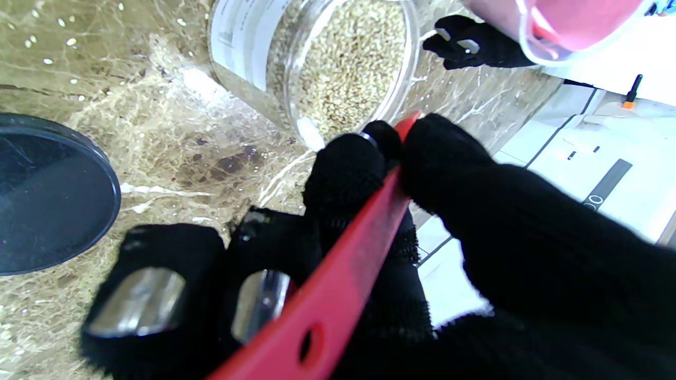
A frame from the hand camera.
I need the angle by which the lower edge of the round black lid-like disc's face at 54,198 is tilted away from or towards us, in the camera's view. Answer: 32° away from us
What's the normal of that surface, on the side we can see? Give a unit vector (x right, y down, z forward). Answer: (0.65, 0.51, -0.56)
